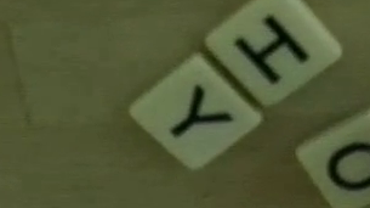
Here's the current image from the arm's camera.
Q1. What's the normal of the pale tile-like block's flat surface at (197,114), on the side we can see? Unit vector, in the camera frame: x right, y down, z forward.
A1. x=-0.13, y=0.47, z=-0.87

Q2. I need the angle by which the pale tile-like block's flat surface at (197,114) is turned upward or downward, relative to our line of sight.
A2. Downward by 29°.

